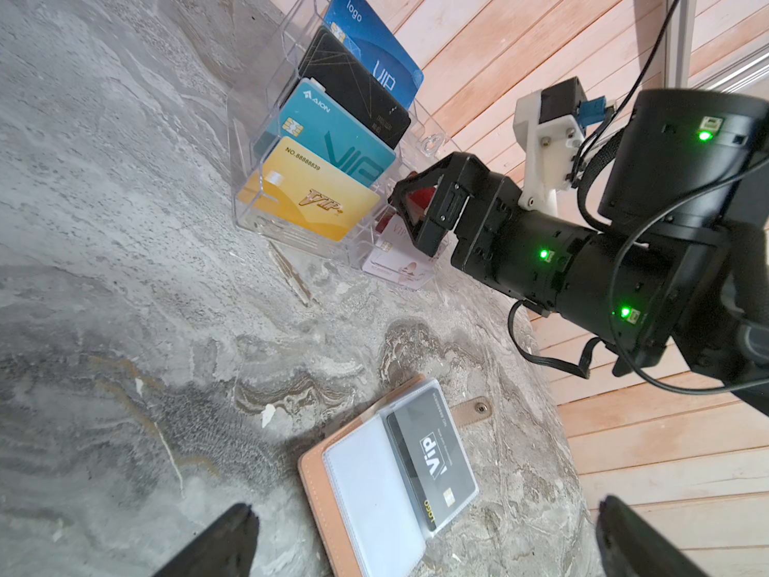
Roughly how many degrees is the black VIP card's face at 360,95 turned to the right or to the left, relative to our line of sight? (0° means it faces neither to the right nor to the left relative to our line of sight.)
right by 38 degrees
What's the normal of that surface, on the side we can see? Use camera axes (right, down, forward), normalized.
x=0.66, y=0.26, z=-0.71
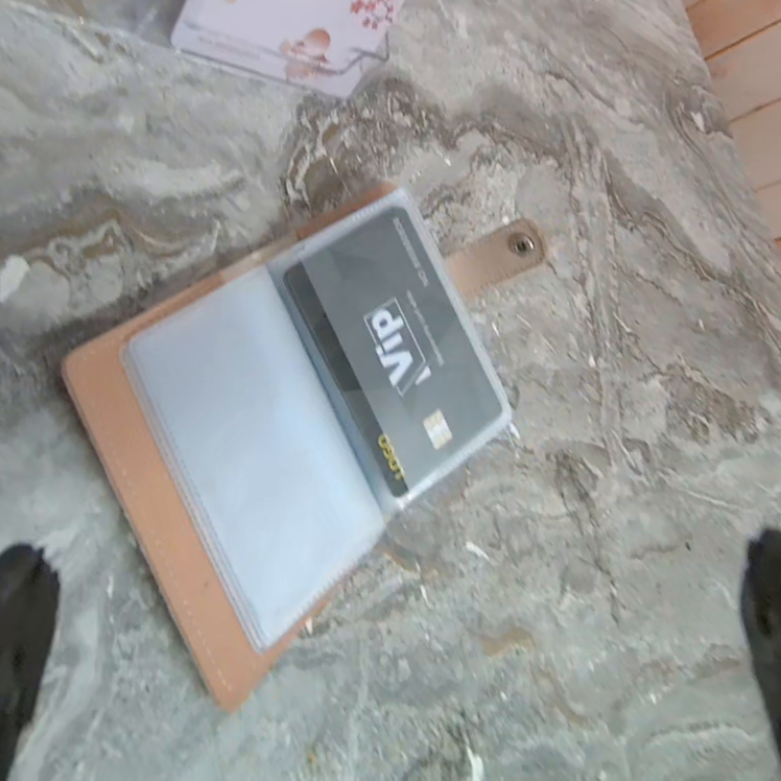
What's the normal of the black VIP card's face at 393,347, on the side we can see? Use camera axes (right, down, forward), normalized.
x=0.40, y=0.02, z=-0.91
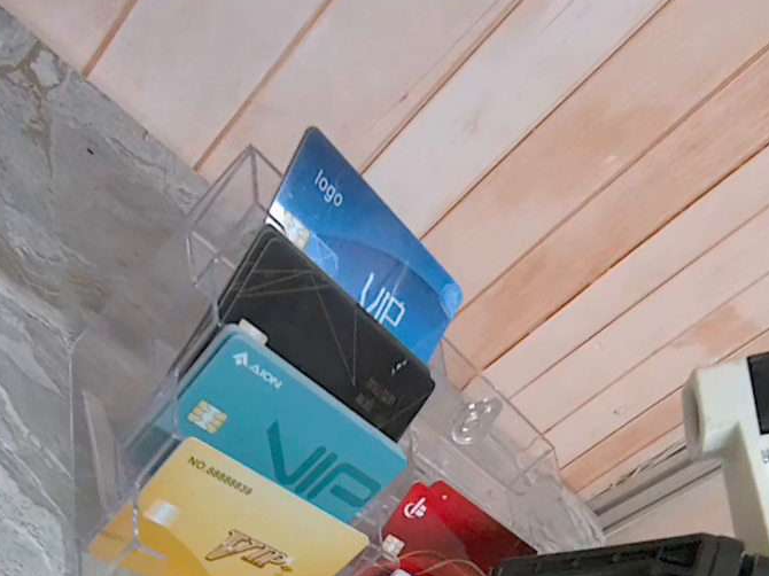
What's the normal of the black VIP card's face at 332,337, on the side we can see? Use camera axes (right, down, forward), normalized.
x=0.52, y=-0.08, z=-0.85
